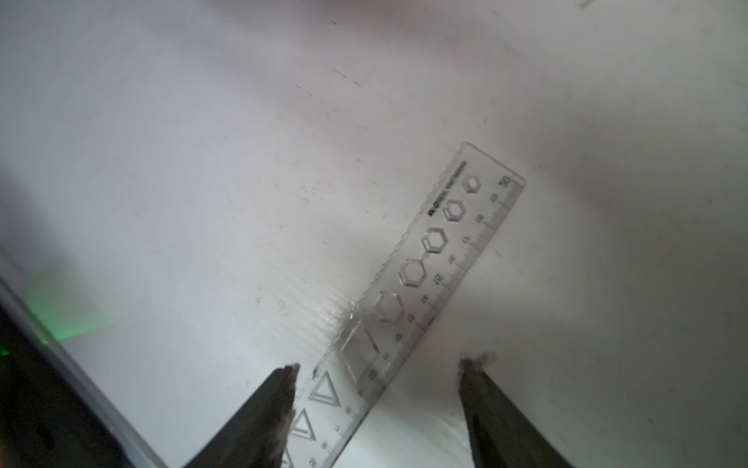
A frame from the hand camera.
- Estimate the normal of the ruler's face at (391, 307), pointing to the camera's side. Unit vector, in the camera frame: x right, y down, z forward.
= [-0.19, -0.03, -0.98]
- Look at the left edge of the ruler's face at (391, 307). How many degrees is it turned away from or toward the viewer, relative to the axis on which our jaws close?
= 11° away.
